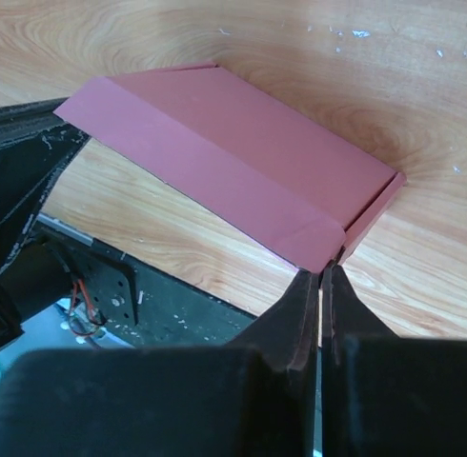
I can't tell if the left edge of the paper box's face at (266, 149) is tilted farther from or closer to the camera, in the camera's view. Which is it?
Closer
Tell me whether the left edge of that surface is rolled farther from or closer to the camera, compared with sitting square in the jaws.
Closer
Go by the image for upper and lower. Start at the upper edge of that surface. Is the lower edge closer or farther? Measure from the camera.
Closer
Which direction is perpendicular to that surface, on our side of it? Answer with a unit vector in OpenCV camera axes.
[0.25, -0.75, -0.62]
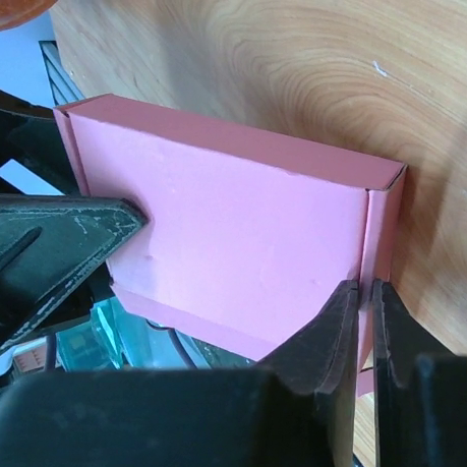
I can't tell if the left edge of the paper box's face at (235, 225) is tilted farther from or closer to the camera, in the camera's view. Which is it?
Farther
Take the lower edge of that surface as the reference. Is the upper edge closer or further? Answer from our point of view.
Closer
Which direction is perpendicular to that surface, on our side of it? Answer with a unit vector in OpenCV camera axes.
[-0.57, 0.46, -0.68]
